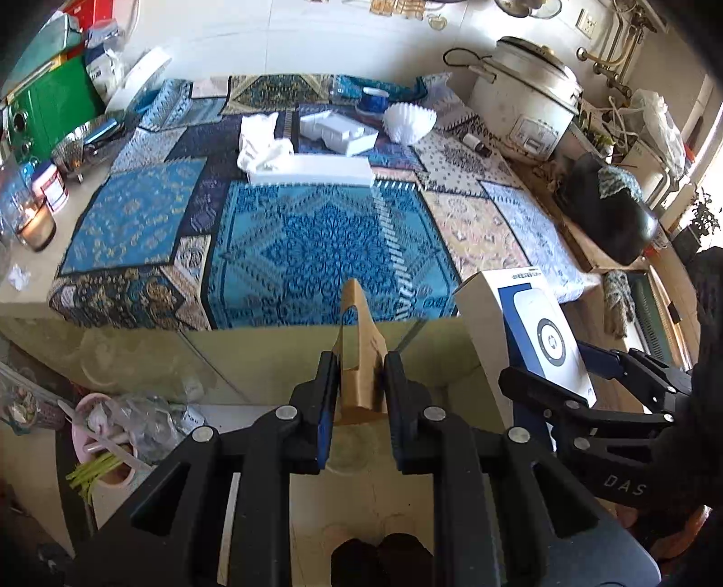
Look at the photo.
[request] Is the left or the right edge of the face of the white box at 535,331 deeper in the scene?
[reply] Right
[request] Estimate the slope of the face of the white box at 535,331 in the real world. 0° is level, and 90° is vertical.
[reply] 9°
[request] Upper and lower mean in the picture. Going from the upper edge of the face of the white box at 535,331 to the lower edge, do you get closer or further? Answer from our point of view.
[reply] Closer
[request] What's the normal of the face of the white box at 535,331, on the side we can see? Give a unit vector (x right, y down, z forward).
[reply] [0.33, -0.47, -0.82]
